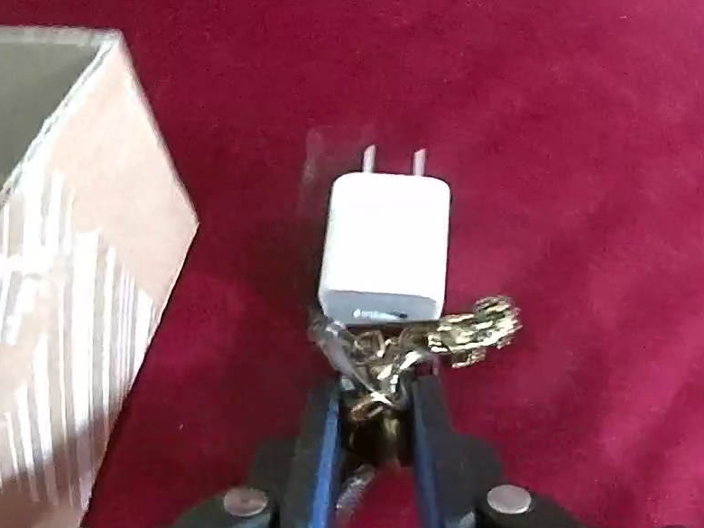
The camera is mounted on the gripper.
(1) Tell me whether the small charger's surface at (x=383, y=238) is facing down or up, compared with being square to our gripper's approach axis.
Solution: Up.
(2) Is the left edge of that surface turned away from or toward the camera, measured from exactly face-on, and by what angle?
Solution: Away by 1°.
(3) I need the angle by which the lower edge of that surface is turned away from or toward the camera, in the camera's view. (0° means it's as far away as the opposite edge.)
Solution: Toward by 23°.
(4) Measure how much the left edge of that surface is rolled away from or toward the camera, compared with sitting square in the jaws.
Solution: Away by 2°.
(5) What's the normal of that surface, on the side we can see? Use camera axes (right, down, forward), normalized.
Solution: (-0.06, -0.35, -0.93)
